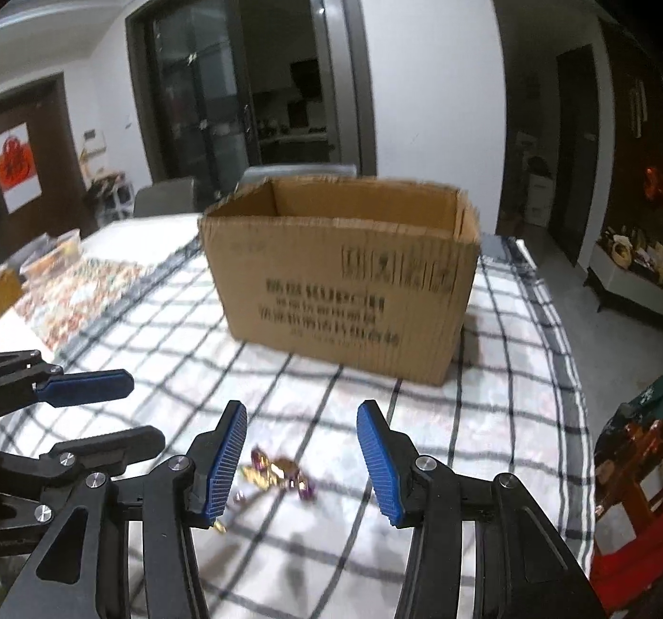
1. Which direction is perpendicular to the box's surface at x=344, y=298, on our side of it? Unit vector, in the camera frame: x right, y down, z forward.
[-0.33, 0.61, -0.72]
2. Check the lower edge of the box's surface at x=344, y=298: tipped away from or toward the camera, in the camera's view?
away from the camera
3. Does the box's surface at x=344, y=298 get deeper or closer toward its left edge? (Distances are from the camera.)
deeper
